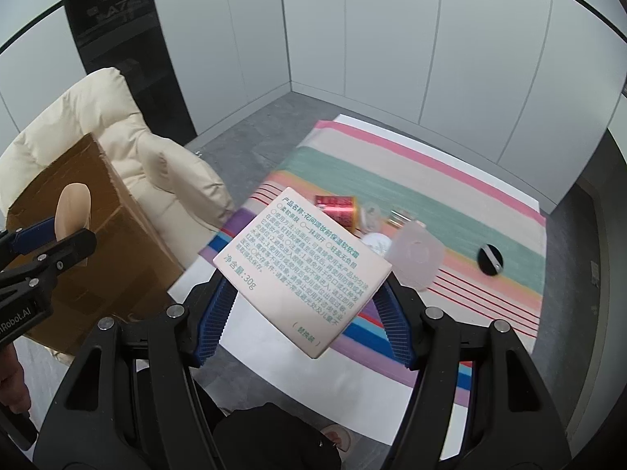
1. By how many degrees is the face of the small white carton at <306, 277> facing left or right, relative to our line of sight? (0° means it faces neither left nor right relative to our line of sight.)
2 degrees left
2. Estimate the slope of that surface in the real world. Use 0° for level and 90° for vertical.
12 degrees
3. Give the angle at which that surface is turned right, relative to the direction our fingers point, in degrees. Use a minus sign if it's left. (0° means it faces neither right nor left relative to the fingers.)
-4
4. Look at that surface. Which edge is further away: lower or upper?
The upper edge
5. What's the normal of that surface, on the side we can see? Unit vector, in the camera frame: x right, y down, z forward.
[-0.01, -0.32, -0.95]
